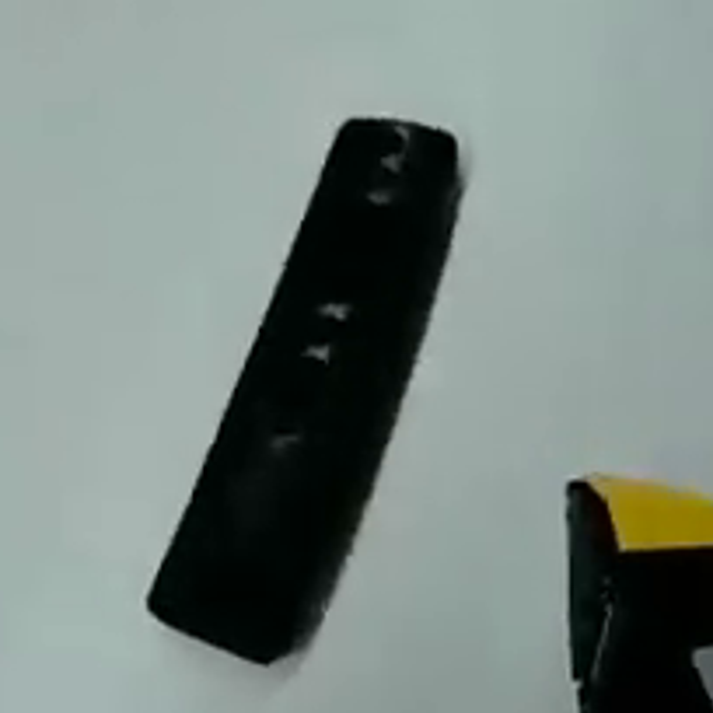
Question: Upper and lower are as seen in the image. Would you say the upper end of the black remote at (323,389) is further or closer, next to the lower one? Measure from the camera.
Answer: Further

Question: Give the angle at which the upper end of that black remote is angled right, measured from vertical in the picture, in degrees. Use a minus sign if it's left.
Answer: 20

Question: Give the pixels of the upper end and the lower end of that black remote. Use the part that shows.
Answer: (413,121) and (219,649)

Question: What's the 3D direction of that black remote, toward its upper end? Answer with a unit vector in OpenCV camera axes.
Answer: x=0.31, y=-0.92, z=0.24

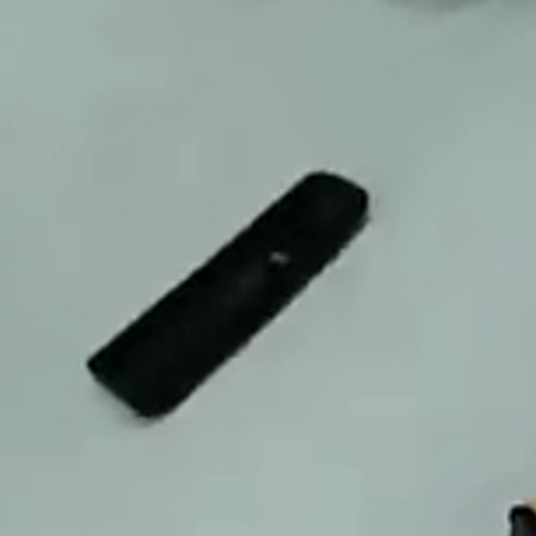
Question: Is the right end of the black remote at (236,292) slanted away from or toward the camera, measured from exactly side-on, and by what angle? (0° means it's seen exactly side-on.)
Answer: 26° away

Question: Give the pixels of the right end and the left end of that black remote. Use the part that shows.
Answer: (353,180) and (115,399)

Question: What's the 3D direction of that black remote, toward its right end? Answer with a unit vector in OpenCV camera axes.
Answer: x=0.64, y=-0.61, z=0.46

